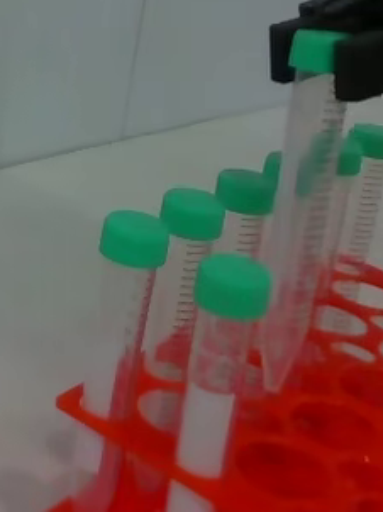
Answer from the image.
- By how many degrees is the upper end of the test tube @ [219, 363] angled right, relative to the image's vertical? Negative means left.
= 12
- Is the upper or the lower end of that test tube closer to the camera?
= upper
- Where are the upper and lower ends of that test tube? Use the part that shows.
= [241, 256] and [196, 476]
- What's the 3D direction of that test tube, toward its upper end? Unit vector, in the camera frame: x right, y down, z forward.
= [0.18, -0.88, -0.44]
